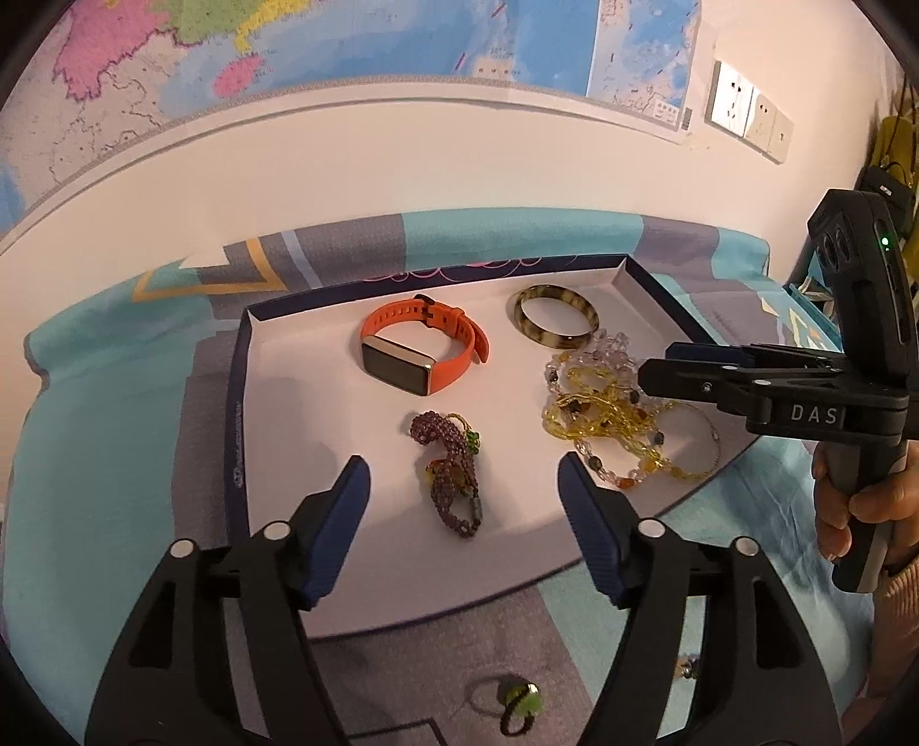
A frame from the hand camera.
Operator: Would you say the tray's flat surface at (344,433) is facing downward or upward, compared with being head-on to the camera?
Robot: up
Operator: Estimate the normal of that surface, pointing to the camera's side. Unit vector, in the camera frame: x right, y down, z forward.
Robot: x=0.08, y=-0.64, z=-0.76
